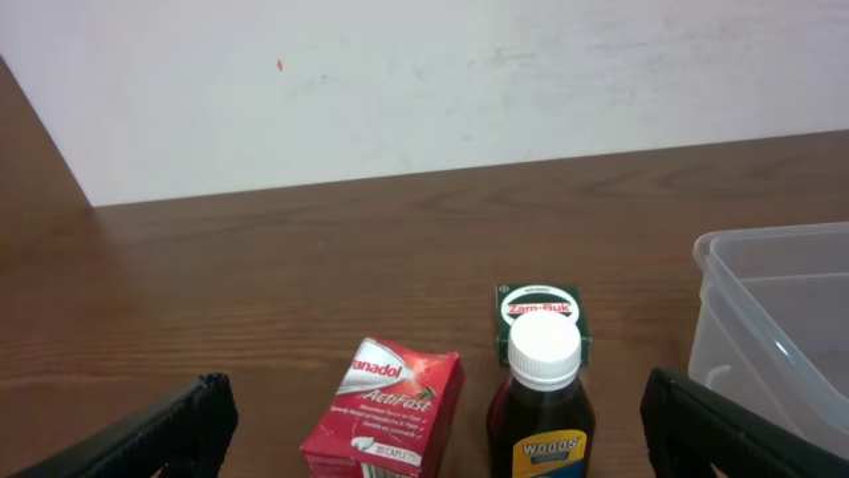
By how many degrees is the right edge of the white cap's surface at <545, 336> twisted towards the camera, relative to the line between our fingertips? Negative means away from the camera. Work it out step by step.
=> Normal (right, down, forward): (-0.10, -0.81, -0.58)
Line between the fingertips: (1.00, 0.01, -0.01)
Result: 6
